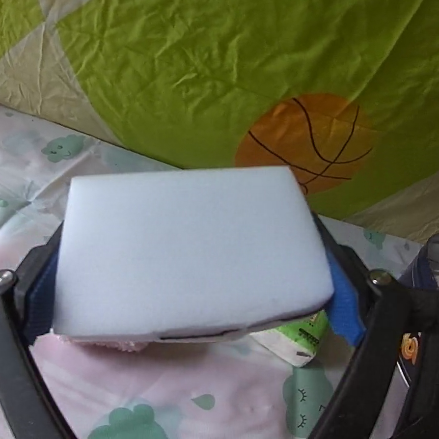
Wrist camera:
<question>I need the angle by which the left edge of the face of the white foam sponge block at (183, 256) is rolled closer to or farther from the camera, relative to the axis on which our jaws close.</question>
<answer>0 degrees</answer>
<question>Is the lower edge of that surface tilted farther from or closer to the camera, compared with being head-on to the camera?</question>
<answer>Closer to the camera</answer>
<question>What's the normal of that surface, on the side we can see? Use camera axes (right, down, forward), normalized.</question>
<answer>[0.09, -0.52, -0.85]</answer>
